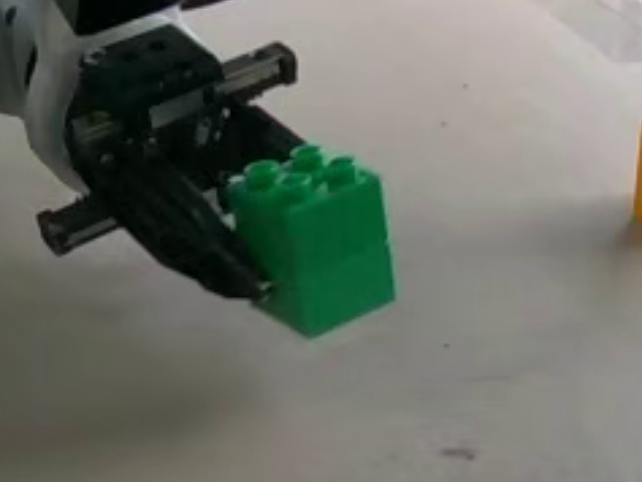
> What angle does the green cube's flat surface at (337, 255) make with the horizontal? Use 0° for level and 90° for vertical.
89 degrees
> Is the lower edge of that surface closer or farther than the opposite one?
farther
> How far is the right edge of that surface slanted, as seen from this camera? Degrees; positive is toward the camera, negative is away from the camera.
-29
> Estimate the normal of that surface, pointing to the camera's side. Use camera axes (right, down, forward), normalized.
[0.43, 0.36, -0.83]
